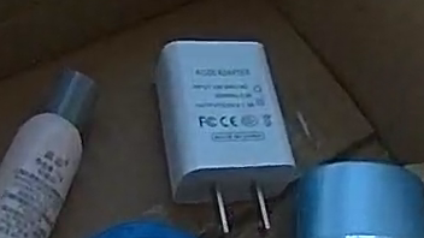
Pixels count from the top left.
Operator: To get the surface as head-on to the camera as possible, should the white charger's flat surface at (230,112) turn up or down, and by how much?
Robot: Turn it down by 32°
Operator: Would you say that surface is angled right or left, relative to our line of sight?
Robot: Right
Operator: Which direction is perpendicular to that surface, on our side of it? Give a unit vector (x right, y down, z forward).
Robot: (0.23, -0.51, -0.83)
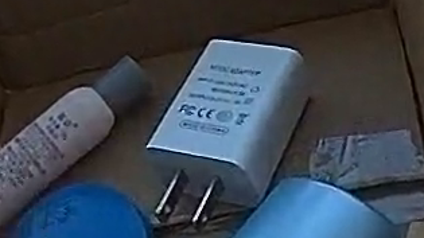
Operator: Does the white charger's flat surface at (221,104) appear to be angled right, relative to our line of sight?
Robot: No
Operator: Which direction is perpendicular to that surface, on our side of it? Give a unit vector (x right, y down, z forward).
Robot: (-0.29, -0.64, -0.71)
